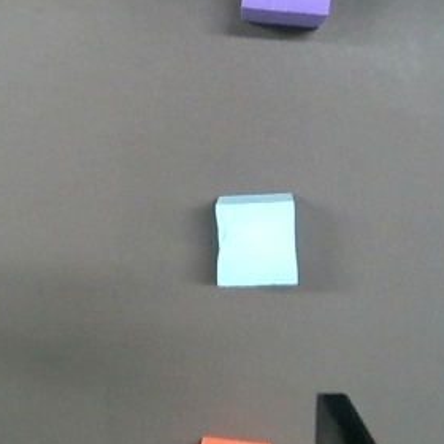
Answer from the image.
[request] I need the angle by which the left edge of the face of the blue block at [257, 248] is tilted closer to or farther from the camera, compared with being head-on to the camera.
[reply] farther from the camera by 2 degrees
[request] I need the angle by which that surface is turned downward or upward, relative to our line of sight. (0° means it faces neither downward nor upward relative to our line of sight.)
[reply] downward by 6 degrees
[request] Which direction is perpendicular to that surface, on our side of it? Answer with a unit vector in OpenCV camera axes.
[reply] [-0.09, 0.06, -0.99]
